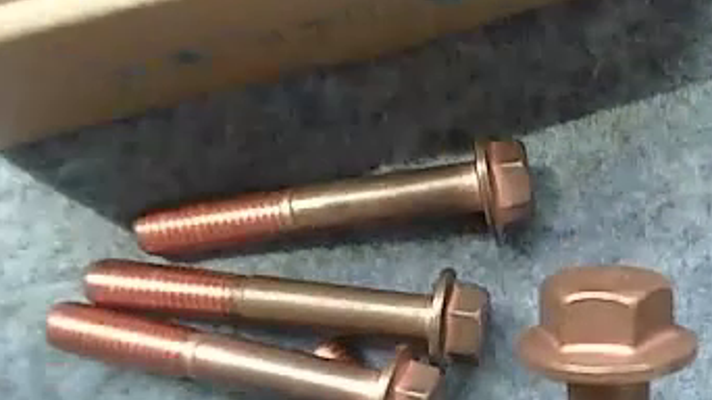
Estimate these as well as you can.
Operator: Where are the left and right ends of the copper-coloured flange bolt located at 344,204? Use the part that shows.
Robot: 135,236 and 530,176
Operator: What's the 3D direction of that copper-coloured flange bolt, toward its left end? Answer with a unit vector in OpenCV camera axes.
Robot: (-0.95, 0.17, 0.28)
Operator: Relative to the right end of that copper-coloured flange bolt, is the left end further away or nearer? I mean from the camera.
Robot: further away
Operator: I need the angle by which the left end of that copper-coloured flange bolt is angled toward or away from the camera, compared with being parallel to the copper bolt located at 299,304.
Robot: 4 degrees toward the camera
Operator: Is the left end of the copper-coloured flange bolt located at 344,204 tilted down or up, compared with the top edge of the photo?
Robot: down
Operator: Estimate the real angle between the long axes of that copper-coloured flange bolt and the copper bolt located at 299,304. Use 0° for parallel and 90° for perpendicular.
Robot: 15 degrees
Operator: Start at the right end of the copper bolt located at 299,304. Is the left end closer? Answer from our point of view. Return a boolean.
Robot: false
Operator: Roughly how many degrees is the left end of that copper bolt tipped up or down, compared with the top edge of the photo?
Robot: 7 degrees up
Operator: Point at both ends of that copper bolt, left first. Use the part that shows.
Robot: 84,278 and 486,326
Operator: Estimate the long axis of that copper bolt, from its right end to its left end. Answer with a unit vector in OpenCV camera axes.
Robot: (-0.93, -0.09, 0.34)
